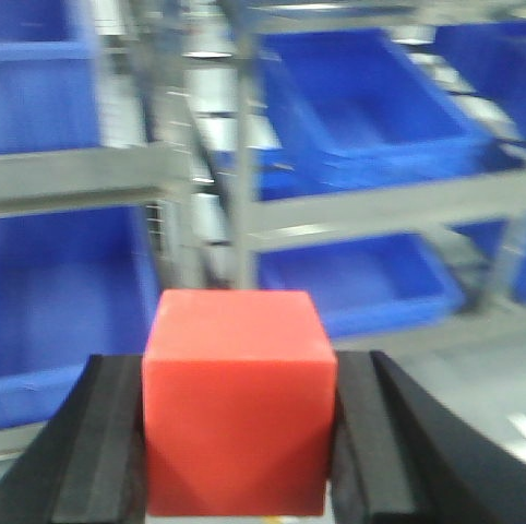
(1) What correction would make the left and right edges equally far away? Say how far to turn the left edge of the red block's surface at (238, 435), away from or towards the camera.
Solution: Turn it 6 degrees away from the camera.
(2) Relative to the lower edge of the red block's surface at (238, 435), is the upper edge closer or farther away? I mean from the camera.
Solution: Closer.
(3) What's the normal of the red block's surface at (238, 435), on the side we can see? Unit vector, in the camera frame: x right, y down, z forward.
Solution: x=0.11, y=0.44, z=-0.89
